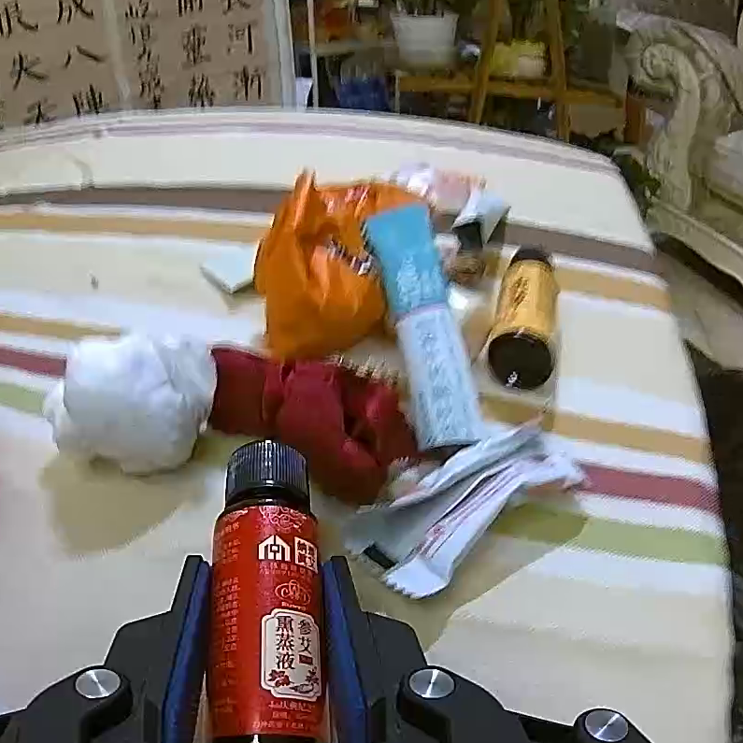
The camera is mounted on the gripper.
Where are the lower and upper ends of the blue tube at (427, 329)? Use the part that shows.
(457, 453) and (392, 206)
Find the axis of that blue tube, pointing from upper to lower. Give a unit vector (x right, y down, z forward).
[0.16, 0.85, -0.50]
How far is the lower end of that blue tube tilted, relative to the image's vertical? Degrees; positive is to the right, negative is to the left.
15
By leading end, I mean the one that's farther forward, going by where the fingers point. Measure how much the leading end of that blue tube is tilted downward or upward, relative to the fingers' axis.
up by 50°
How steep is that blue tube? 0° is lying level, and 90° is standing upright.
18°
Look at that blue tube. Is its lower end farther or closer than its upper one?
closer
